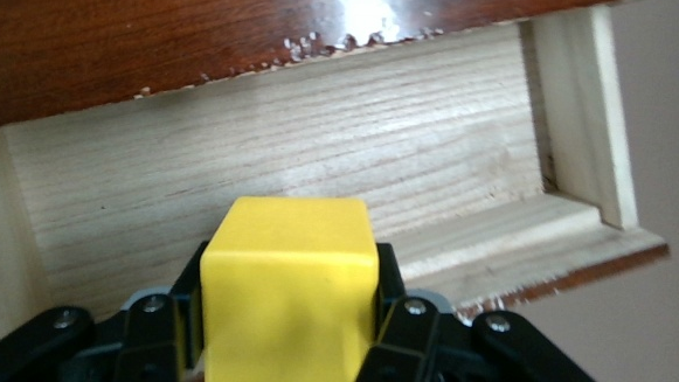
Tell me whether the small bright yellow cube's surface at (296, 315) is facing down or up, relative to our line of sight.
Down.
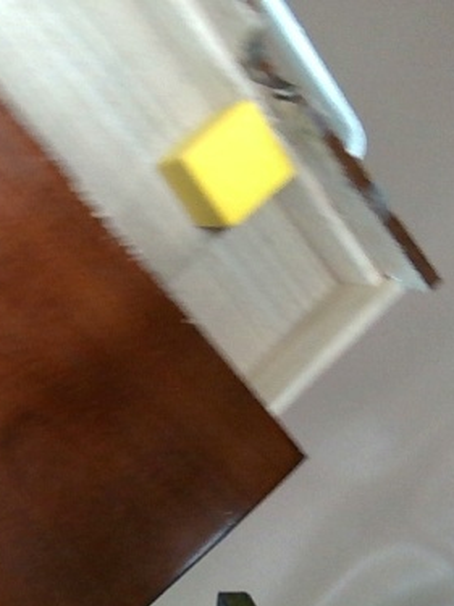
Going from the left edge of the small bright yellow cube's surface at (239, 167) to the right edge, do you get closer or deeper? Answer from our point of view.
Deeper.
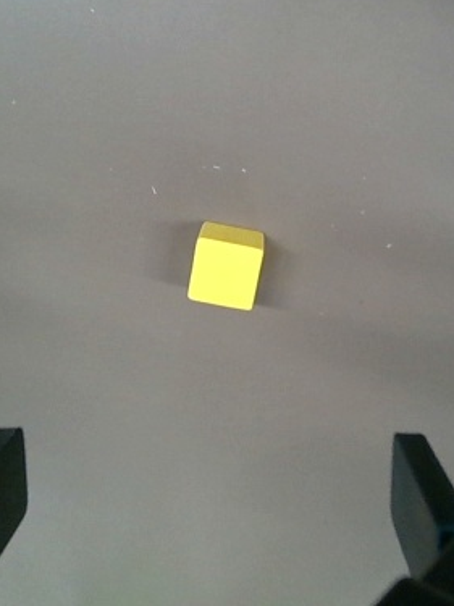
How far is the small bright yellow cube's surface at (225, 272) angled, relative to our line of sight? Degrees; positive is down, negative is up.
18
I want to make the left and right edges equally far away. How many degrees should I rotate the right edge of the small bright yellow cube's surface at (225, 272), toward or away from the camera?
Turn it away from the camera by 4 degrees.
